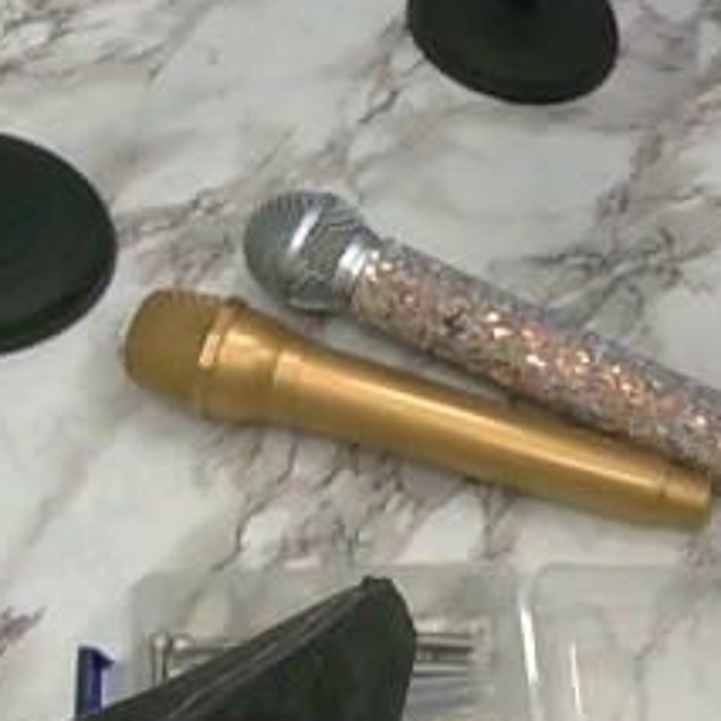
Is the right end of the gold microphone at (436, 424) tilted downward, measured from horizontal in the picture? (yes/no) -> yes
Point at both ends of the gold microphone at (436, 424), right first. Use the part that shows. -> (708, 508) and (130, 330)
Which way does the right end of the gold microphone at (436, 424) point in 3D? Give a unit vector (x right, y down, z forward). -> (0.95, 0.31, -0.05)
